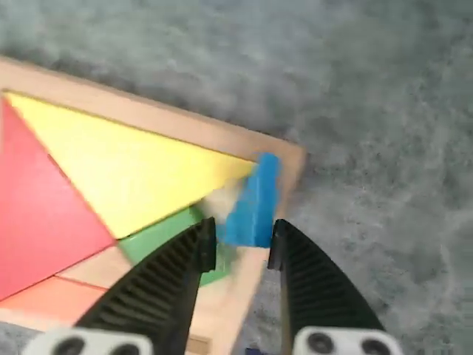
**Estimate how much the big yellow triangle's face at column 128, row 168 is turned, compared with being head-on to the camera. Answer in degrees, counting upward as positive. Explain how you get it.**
Normal (right, down, forward): x=-0.01, y=0.35, z=-0.94
Result: -20

